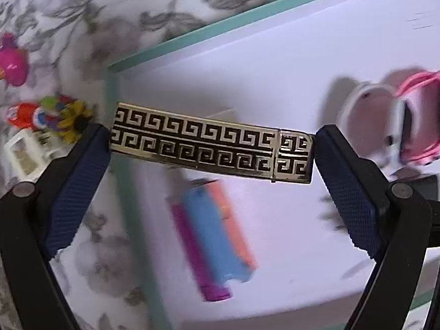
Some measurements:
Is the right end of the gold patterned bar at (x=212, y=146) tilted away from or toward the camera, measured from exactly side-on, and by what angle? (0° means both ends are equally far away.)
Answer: 0 degrees
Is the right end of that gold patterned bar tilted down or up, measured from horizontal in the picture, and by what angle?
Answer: 10 degrees down
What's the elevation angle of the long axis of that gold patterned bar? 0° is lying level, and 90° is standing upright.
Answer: 17 degrees
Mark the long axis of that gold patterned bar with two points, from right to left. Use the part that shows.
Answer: (x=314, y=160) and (x=112, y=124)
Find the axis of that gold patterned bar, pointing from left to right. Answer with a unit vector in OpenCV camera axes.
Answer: [0.98, 0.18, 0.04]
